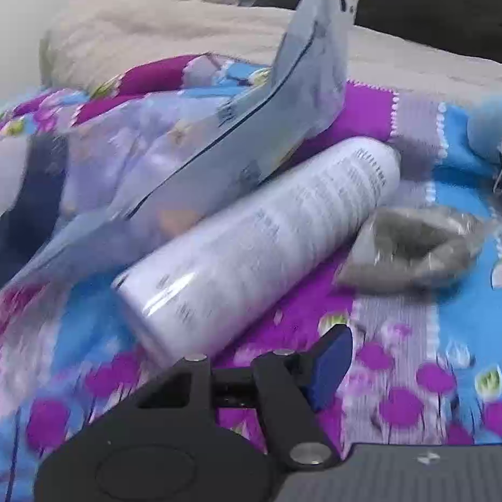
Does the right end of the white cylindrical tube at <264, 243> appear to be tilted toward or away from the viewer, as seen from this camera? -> Away.
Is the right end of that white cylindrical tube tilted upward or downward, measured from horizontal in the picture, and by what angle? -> 38° up.
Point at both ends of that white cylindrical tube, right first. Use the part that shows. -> <394, 148> and <143, 345>
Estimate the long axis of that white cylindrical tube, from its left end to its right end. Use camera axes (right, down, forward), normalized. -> [0.70, -0.53, 0.47]
